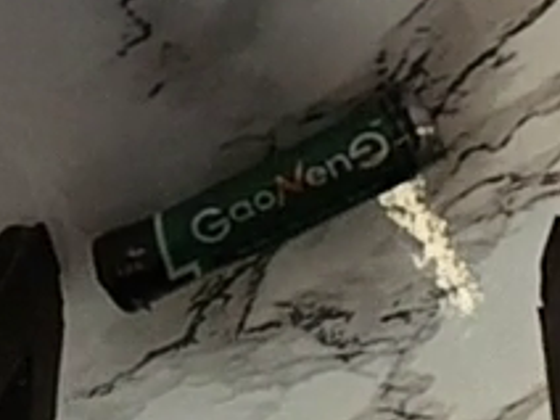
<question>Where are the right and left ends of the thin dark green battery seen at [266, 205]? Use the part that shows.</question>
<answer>[428, 118] and [101, 283]</answer>
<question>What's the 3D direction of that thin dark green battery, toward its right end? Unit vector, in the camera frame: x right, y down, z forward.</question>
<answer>(0.88, -0.46, -0.13)</answer>
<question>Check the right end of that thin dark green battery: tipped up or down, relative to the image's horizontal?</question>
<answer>Up</answer>
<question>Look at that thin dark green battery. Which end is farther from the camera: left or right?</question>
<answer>The left end</answer>
